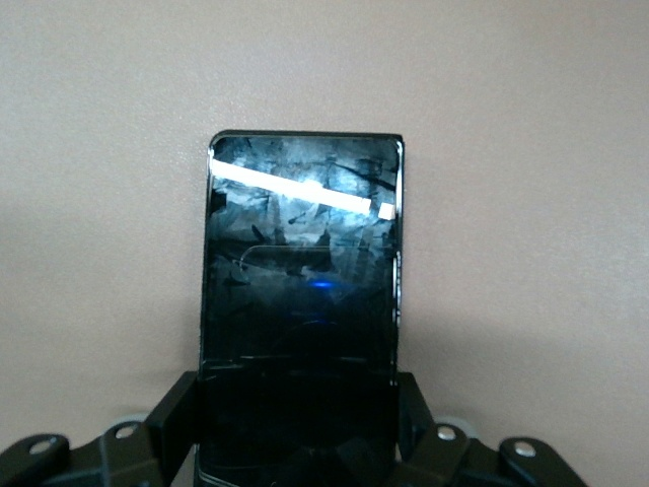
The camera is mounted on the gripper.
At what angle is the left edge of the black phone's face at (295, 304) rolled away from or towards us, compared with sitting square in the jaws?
Away from us by 1 deg
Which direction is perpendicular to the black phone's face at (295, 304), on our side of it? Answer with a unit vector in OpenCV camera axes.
(-0.01, -0.04, -1.00)
